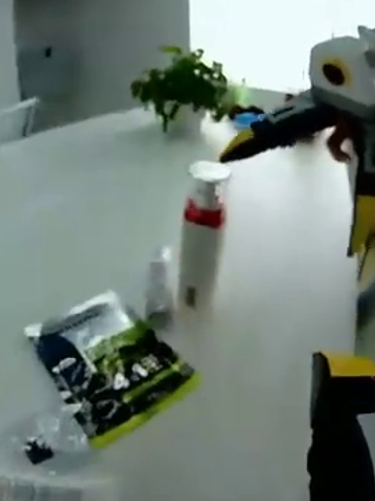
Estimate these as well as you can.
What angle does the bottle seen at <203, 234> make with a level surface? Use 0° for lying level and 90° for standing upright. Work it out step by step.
Ends: lower <191, 307>; upper <212, 161>
Axis, upper to lower (right, down, forward): [-0.11, 0.86, 0.50]
Up: [0.07, -0.81, -0.58]
Result: 85°

